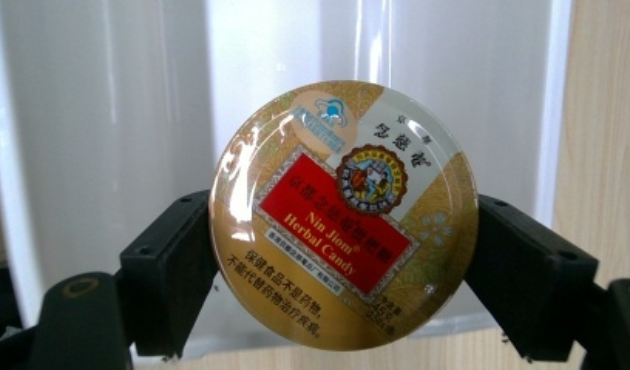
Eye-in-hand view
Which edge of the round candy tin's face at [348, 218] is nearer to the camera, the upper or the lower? the upper edge
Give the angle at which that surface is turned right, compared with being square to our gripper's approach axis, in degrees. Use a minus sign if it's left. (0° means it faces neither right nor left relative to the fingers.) 1
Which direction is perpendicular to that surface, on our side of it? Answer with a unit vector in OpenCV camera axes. x=0.06, y=0.08, z=-1.00
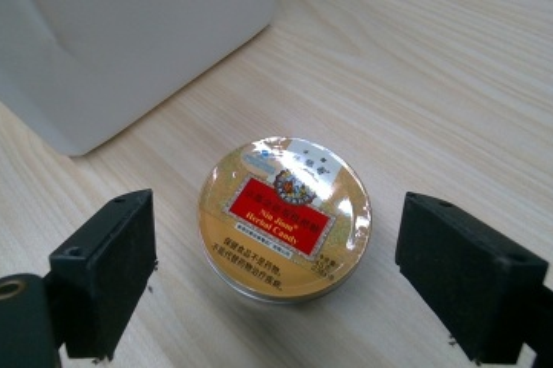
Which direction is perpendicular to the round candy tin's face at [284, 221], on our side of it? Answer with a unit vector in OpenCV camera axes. x=0.04, y=-0.47, z=-0.88
